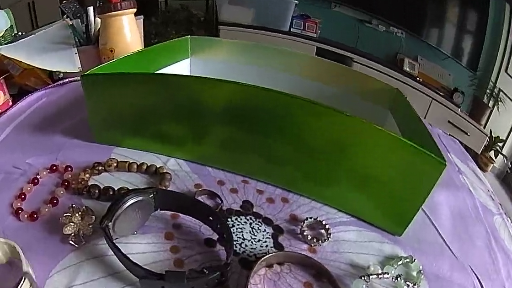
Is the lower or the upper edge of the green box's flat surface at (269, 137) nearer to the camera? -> the upper edge
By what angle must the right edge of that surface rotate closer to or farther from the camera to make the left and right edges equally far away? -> turn it 15° farther from the camera
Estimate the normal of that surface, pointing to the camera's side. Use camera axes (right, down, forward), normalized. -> (-0.27, 0.45, -0.85)
